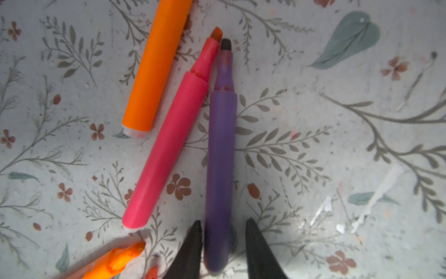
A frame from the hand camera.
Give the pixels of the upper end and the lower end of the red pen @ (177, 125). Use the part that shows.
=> (219, 29) and (132, 229)
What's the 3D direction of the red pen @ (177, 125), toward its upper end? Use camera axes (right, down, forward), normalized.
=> x=0.46, y=-0.88, z=-0.14
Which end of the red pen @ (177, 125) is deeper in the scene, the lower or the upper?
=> Lower
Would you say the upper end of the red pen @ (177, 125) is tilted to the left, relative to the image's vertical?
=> No
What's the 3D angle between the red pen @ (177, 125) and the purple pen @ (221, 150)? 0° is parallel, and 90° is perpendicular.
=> 25°
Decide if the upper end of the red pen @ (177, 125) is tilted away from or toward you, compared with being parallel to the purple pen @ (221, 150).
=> Toward
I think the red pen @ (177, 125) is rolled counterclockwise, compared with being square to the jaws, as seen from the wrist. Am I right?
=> No
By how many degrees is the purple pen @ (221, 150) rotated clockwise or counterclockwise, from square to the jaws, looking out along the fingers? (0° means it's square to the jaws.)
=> CW by 3°
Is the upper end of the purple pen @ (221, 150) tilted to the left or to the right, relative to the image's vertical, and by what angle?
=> Right by 2°
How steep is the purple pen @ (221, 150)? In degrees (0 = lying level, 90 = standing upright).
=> 2°
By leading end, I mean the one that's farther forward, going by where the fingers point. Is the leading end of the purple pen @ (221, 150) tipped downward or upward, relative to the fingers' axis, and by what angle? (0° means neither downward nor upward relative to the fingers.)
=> Up by 67°
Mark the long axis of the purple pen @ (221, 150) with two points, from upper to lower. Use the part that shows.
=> (226, 38) and (216, 273)
